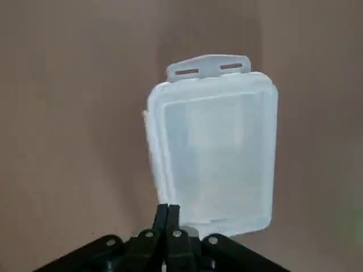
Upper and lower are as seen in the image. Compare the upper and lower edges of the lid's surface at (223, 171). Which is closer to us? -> The upper edge
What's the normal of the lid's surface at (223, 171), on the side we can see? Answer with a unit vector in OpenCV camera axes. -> x=0.01, y=0.42, z=-0.91
